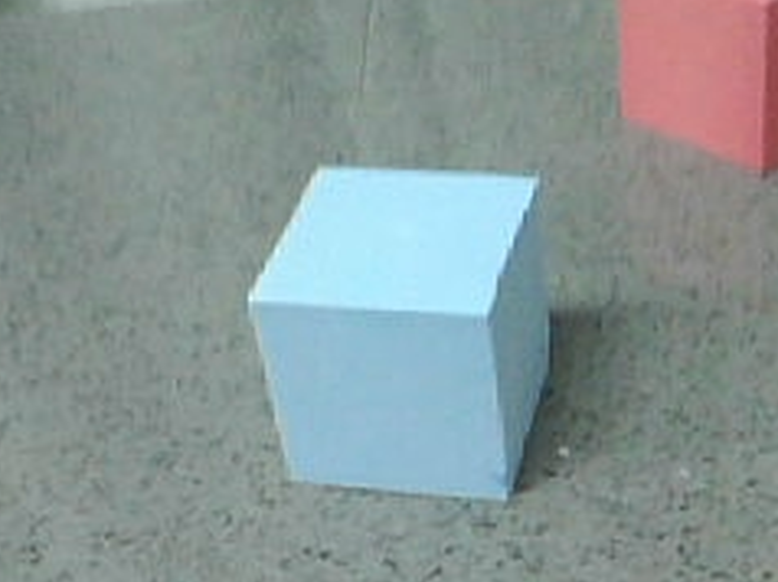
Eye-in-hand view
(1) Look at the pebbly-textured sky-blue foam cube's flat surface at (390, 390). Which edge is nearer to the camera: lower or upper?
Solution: Upper
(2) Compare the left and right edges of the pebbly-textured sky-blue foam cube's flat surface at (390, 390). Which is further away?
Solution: Left
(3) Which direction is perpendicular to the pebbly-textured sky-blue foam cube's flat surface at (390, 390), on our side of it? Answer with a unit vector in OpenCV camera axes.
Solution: x=-0.26, y=0.59, z=-0.77
